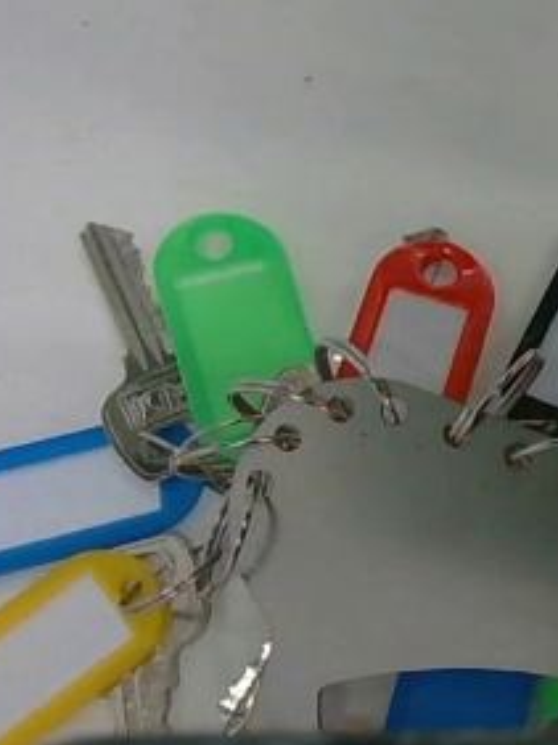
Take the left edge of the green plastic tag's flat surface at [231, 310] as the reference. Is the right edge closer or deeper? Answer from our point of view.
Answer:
closer
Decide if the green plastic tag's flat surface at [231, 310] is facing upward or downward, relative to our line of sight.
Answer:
upward
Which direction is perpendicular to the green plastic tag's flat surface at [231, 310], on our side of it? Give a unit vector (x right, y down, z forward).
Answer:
(-0.27, -0.34, -0.90)
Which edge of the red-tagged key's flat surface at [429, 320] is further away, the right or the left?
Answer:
the left edge
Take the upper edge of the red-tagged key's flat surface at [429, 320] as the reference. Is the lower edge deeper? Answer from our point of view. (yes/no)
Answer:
no
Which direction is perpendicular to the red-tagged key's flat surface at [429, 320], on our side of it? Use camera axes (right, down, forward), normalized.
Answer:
(-0.37, -0.27, -0.89)
